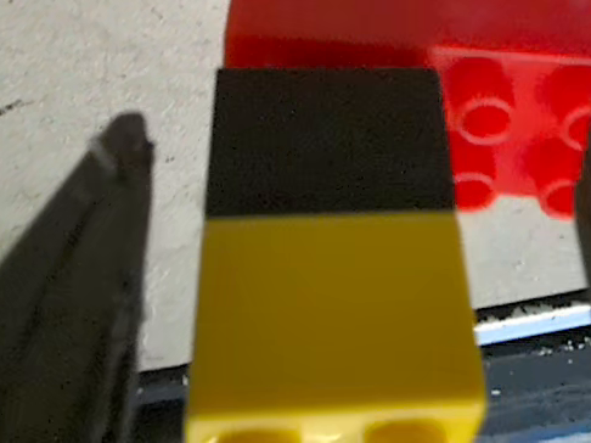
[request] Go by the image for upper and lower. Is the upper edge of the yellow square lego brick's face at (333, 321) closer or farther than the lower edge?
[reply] Farther.
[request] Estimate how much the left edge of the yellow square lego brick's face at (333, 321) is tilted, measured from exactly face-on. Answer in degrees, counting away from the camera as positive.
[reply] -2
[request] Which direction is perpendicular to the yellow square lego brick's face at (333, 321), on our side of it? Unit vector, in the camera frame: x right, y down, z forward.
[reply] (-0.01, -0.38, -0.92)
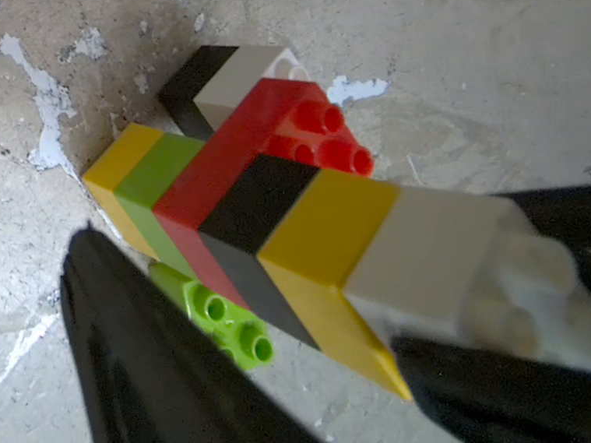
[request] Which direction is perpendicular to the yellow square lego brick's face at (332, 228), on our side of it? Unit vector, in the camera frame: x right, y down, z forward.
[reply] (-0.43, -0.64, -0.64)
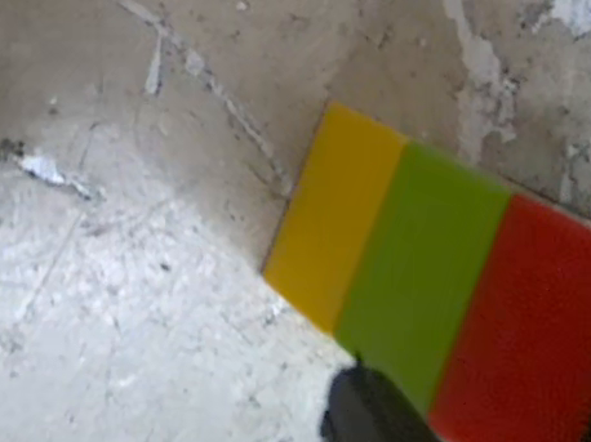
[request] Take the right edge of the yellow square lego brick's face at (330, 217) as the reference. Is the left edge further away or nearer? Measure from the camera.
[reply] Further away.
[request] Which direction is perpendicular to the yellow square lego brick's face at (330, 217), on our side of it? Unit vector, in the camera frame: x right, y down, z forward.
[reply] (-0.73, -0.20, -0.65)
